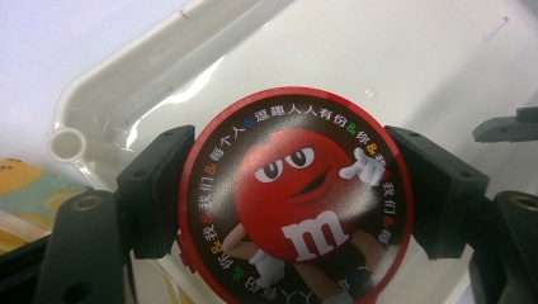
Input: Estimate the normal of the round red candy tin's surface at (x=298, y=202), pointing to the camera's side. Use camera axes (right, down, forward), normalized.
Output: x=0.05, y=-0.11, z=-0.99
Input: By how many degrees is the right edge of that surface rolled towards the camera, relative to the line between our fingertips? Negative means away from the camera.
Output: -3
